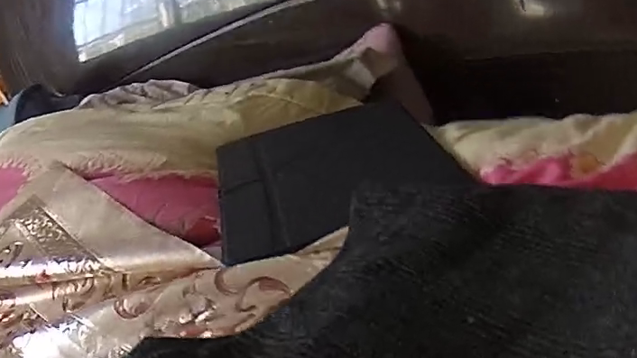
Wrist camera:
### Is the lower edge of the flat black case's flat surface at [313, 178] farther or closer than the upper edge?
closer

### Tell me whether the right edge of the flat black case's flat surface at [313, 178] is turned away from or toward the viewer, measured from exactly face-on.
toward the viewer

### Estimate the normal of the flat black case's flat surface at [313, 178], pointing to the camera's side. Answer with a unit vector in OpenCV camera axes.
x=-0.27, y=-0.89, z=-0.36

